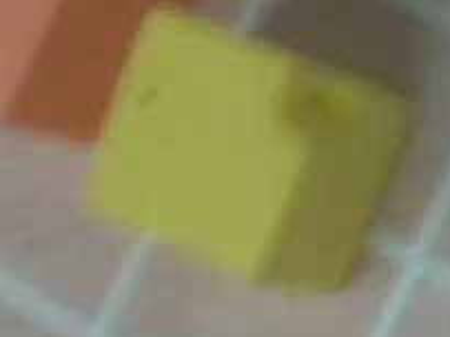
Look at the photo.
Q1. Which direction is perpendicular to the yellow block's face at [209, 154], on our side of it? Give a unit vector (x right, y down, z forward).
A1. (-0.42, -0.05, -0.91)

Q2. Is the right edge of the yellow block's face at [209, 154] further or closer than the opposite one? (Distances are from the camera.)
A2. closer

